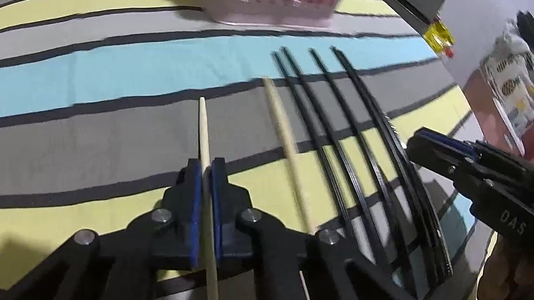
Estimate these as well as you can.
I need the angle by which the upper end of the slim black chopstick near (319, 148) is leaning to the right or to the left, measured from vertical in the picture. 22 deg left
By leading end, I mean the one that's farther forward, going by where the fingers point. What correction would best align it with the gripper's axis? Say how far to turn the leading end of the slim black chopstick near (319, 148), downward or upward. turn it 40 deg down
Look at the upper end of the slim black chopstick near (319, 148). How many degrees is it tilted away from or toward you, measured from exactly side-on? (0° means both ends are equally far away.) 18 deg away
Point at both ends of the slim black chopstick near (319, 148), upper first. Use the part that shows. (273, 52) and (353, 247)
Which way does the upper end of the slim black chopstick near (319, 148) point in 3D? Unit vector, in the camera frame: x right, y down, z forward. (-0.31, -0.89, 0.33)
